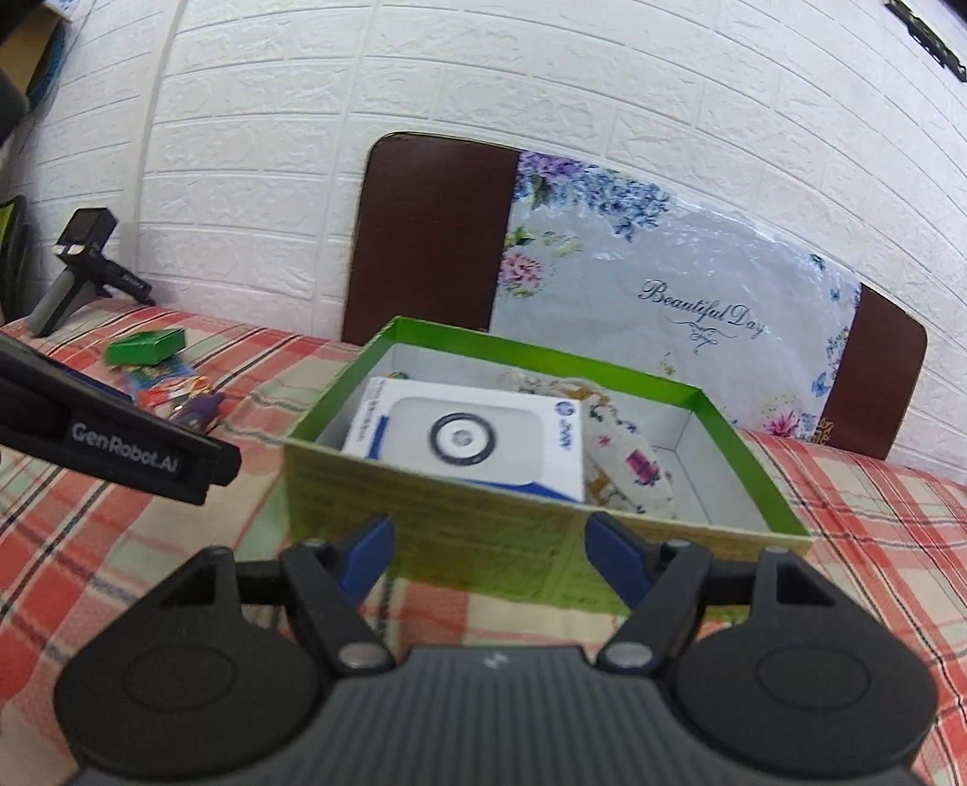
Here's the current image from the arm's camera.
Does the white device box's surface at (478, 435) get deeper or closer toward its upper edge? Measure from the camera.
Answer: Deeper
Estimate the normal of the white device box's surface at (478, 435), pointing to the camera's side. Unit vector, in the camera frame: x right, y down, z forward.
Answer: x=0.06, y=-0.72, z=-0.69
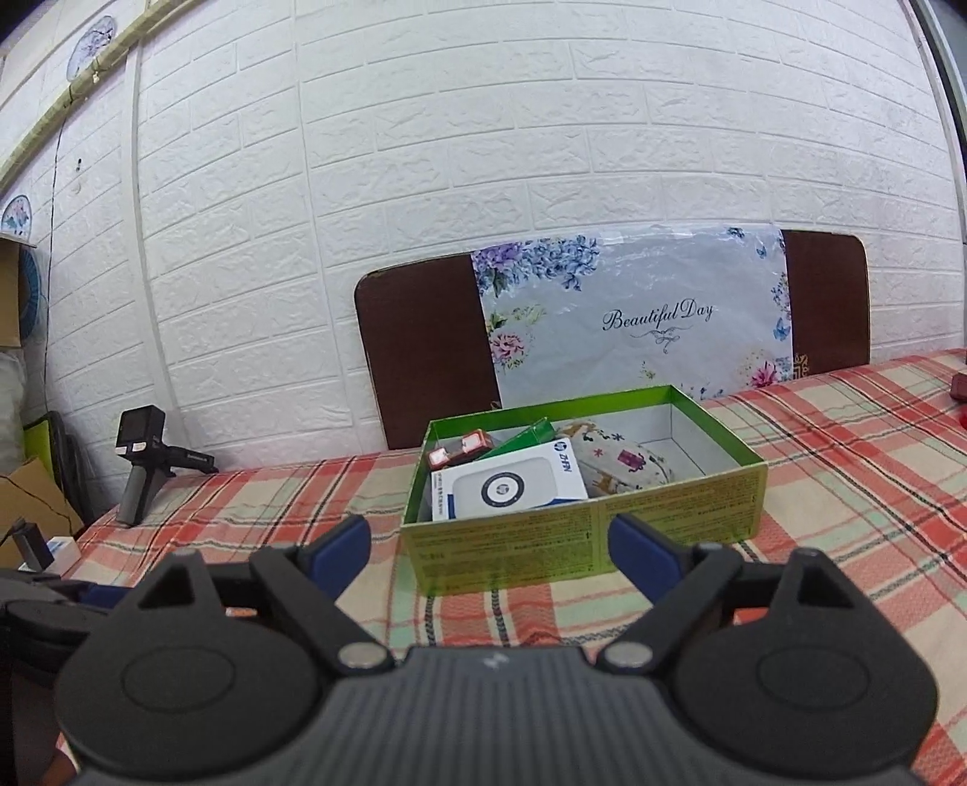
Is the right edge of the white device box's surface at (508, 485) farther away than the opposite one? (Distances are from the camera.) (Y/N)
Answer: N
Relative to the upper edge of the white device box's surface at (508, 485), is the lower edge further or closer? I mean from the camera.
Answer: Closer
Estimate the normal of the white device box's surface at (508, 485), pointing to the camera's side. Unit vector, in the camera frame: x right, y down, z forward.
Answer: x=-0.25, y=-0.76, z=-0.59
